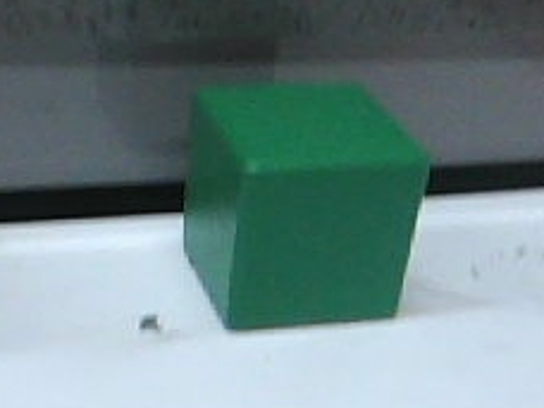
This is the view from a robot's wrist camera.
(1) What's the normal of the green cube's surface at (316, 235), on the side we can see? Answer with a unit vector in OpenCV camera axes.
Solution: [0.27, 0.45, -0.85]
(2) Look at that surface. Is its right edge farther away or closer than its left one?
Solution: Farther away.
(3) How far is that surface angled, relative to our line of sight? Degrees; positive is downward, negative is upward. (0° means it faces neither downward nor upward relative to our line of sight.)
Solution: 30
